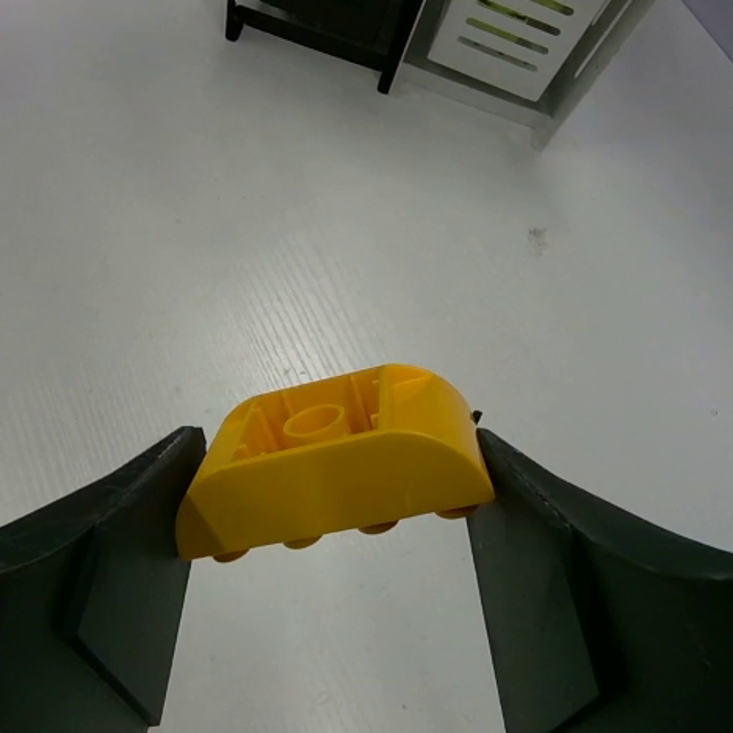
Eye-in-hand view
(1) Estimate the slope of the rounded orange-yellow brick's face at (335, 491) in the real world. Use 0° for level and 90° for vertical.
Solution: 45°
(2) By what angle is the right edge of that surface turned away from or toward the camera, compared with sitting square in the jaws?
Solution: toward the camera by 4°
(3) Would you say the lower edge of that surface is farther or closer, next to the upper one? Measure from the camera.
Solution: farther
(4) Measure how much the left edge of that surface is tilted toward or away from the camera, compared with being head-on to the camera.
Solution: away from the camera by 5°
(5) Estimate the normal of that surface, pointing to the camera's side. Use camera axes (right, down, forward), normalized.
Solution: [-0.02, 0.34, -0.94]
